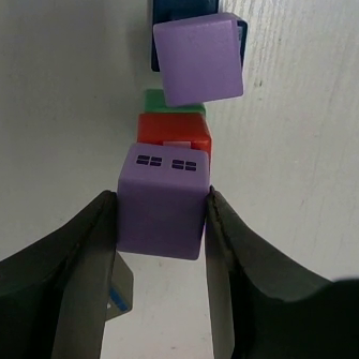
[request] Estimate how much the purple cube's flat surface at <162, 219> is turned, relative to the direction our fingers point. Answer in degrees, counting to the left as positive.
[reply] 0
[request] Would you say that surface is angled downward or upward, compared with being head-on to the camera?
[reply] down
